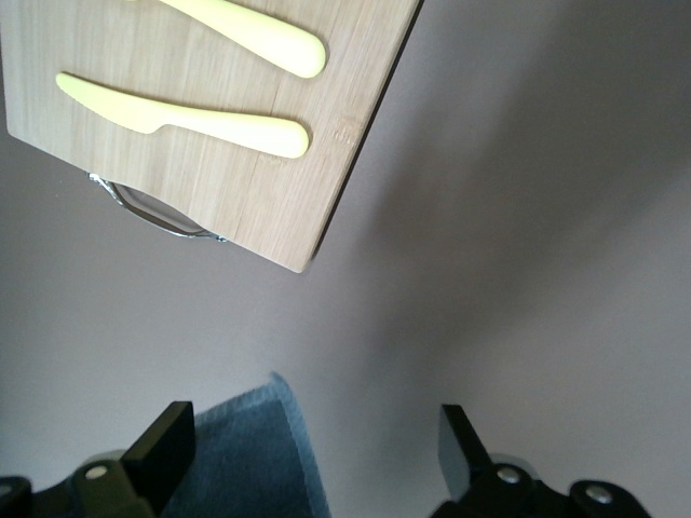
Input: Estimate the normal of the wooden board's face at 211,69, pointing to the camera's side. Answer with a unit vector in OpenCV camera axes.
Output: [-0.23, 0.44, -0.87]
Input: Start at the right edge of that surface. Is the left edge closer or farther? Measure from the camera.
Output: Farther.
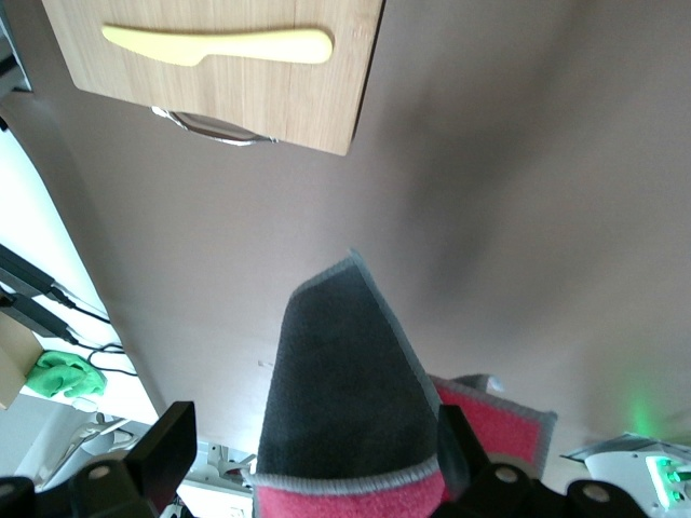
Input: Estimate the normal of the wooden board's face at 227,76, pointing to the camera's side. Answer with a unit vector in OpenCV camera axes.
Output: [-0.17, 0.76, -0.63]
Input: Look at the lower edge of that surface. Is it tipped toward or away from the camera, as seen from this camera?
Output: Away from the camera.
